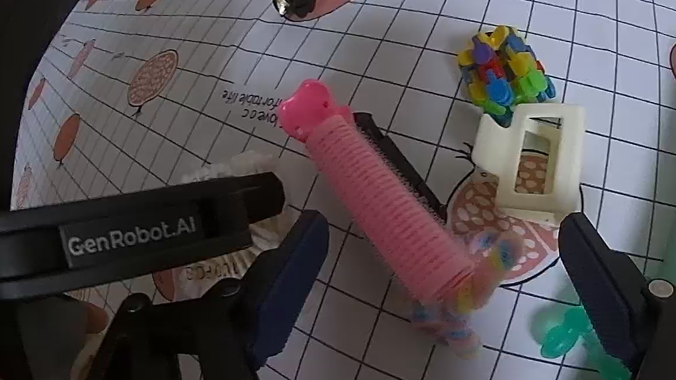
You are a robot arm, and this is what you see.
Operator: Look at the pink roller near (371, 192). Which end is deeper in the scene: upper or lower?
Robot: Upper
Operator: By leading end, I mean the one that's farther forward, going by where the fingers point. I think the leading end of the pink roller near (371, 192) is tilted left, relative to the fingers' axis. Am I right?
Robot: Yes
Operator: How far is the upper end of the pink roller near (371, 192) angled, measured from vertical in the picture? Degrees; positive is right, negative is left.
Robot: -38
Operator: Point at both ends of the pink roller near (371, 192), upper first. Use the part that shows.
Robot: (296, 86) and (453, 292)
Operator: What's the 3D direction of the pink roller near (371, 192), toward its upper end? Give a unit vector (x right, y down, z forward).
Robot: (-0.47, -0.69, 0.55)
